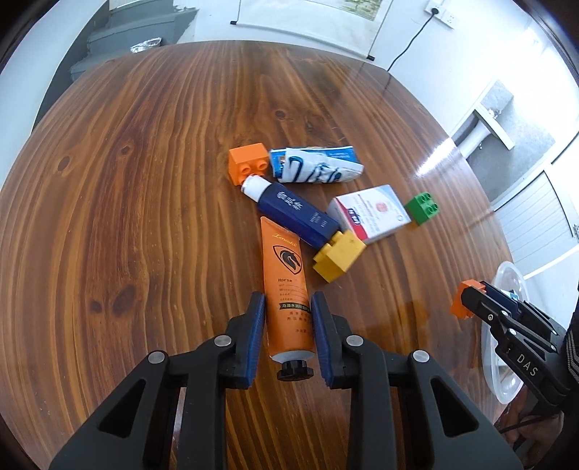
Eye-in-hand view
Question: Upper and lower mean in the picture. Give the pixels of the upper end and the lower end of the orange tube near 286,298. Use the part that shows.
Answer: 277,215 and 296,380

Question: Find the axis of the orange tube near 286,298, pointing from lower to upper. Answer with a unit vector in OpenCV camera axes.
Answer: [-0.11, -0.74, 0.66]

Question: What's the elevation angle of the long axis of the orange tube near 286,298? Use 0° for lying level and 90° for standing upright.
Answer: 16 degrees.

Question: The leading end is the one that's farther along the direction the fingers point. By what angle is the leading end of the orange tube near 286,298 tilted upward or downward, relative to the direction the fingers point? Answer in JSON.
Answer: {"direction": "up", "degrees": 35}

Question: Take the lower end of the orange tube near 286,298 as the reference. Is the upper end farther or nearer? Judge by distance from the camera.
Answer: Farther.

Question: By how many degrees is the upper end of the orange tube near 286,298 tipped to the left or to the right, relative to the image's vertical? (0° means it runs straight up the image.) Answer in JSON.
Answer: {"direction": "left", "degrees": 6}

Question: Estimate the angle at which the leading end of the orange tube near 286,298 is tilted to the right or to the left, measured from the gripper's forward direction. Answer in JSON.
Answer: {"direction": "left", "degrees": 6}

